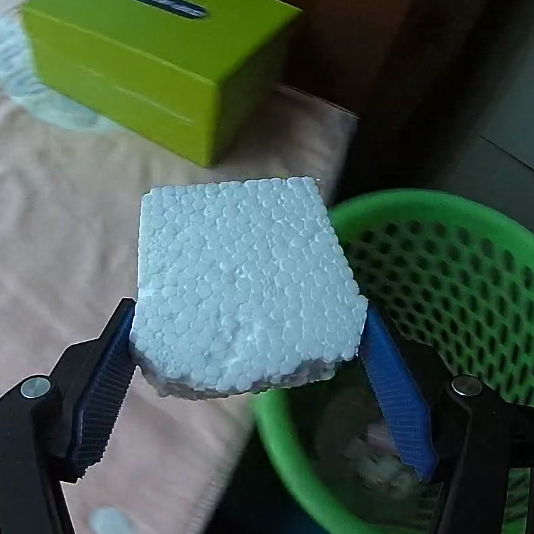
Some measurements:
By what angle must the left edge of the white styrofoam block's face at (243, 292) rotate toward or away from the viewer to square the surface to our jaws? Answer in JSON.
{"turn": "away", "degrees": 4}
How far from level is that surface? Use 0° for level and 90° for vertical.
7 degrees
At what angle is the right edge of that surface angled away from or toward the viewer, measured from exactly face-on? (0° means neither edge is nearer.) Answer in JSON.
{"direction": "away", "degrees": 5}
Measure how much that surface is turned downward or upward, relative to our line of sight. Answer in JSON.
{"direction": "up", "degrees": 22}
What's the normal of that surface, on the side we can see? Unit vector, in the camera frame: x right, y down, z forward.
(0.13, -0.43, -0.89)
